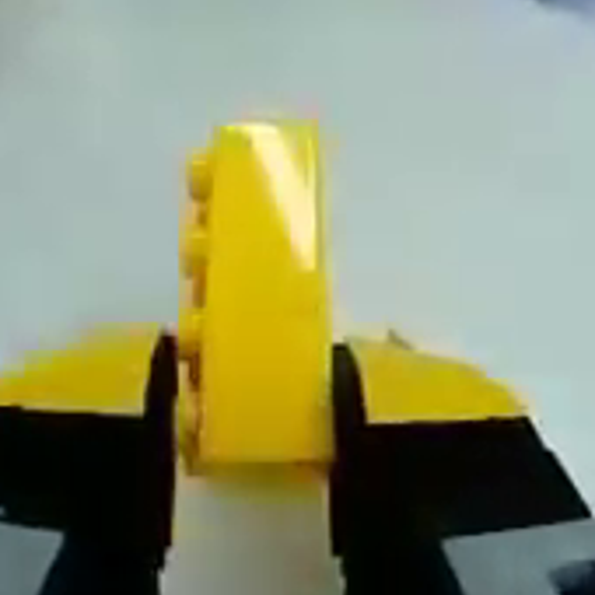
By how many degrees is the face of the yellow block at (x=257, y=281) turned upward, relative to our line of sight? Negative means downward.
31

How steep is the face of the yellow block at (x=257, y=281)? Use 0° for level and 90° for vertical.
16°

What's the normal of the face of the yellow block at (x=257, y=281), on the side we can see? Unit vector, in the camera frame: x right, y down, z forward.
[0.02, -0.50, -0.87]

